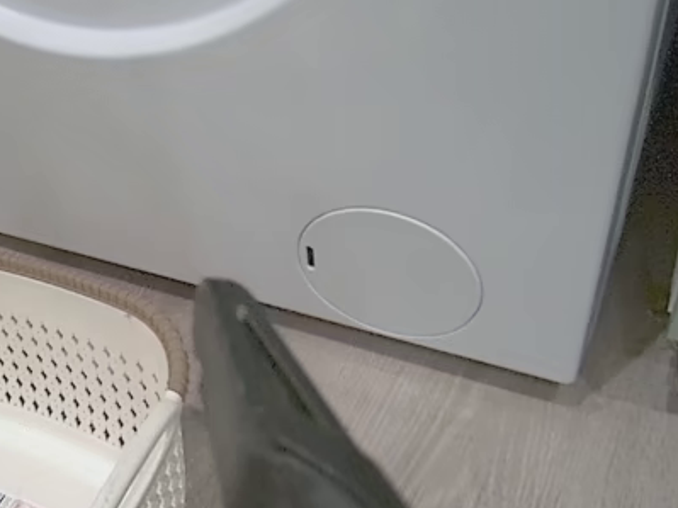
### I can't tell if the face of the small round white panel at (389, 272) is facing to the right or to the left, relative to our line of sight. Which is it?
To the left.

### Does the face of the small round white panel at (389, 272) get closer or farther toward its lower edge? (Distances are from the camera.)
Farther.

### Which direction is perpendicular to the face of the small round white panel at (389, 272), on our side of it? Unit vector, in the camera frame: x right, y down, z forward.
x=-0.33, y=0.70, z=-0.64

